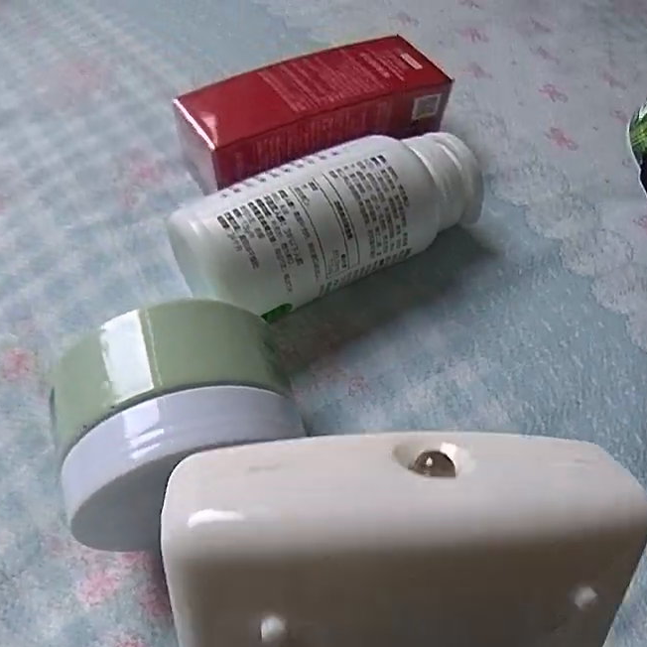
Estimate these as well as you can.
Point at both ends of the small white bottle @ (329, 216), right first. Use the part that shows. (478, 165) and (187, 283)
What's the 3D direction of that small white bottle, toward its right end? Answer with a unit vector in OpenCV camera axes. (0.84, -0.44, 0.33)
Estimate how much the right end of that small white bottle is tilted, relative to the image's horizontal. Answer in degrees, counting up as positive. 22
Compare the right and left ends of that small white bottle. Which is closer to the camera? Left
